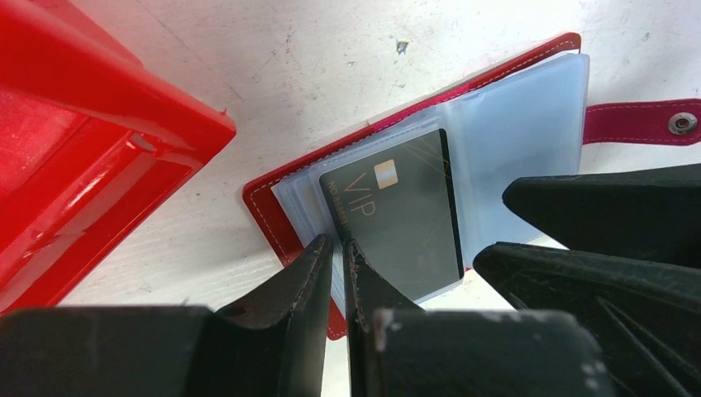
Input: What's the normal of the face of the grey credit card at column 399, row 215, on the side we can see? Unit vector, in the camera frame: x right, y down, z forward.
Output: (0.27, 0.40, -0.88)
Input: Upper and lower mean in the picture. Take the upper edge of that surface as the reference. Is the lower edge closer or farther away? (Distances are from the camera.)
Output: Farther away
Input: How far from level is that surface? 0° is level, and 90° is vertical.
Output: 8°
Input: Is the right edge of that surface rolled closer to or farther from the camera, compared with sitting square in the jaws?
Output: Farther
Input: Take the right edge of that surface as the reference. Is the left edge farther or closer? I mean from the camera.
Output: Closer
